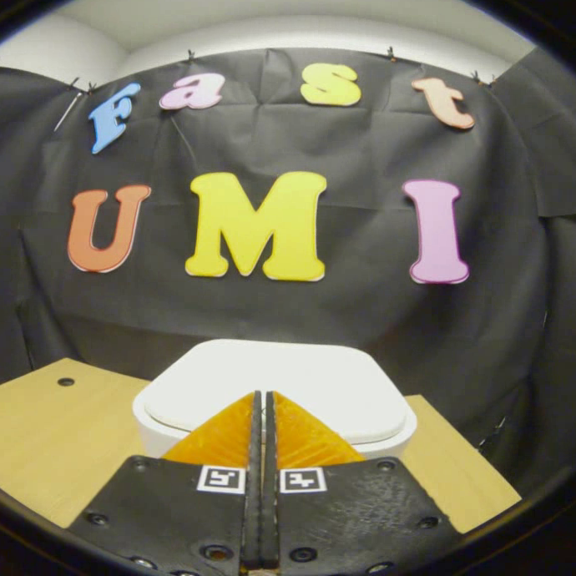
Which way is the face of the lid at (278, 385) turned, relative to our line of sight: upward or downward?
up
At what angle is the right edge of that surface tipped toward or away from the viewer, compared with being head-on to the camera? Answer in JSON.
{"direction": "away", "degrees": 6}
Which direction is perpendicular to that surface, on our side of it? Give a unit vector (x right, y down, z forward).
x=0.05, y=-0.99, z=-0.11
